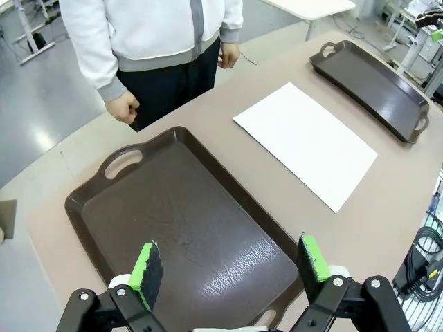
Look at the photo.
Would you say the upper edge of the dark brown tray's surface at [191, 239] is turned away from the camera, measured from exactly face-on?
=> Yes
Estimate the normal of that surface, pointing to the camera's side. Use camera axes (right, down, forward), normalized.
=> x=0.05, y=-0.49, z=-0.87
